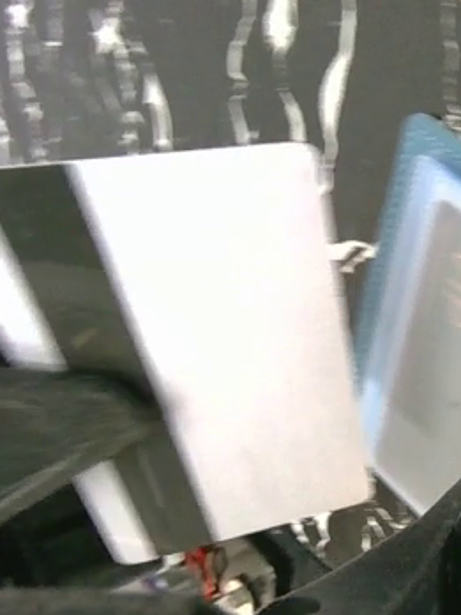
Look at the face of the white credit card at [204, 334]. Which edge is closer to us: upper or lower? The upper edge
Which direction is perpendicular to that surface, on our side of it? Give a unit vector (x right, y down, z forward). (0.03, 0.47, -0.88)
